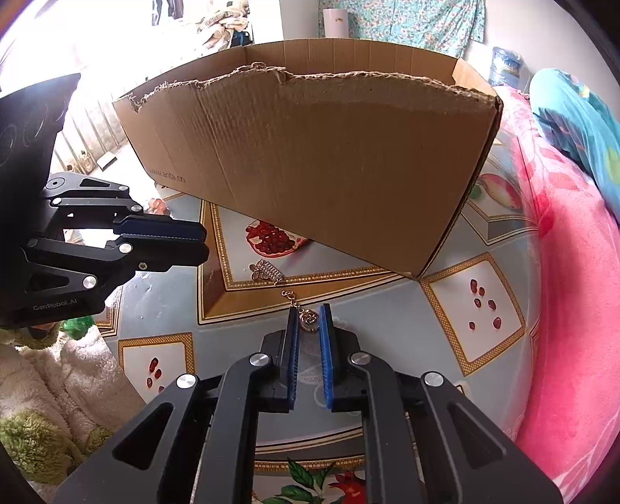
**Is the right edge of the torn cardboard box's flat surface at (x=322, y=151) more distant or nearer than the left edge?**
nearer

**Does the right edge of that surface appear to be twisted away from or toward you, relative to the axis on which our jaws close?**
toward me

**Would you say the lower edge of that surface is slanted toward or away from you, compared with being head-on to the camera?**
away from me

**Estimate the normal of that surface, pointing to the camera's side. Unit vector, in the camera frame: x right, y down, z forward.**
x=-0.46, y=0.75, z=-0.47

